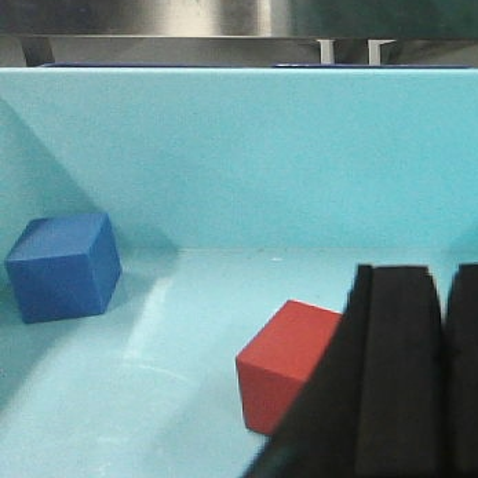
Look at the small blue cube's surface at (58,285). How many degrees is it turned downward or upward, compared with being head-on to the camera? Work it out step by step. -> Normal (right, down, forward): x=0.01, y=0.52, z=-0.86
Result: Down by 35 degrees
